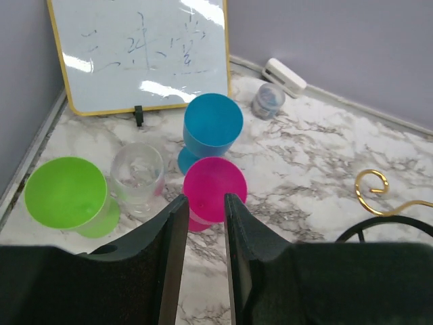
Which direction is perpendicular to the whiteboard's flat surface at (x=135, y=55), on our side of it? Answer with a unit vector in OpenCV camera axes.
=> [0.33, 0.22, -0.92]
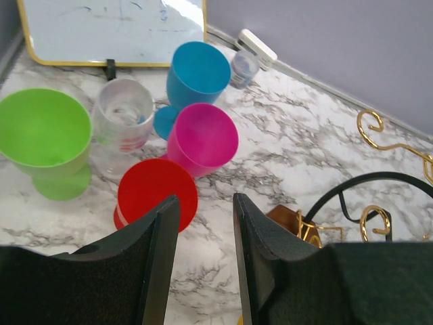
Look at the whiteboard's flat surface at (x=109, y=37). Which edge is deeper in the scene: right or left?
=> Right
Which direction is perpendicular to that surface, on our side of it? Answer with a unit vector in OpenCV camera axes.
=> [0.49, 0.23, -0.84]
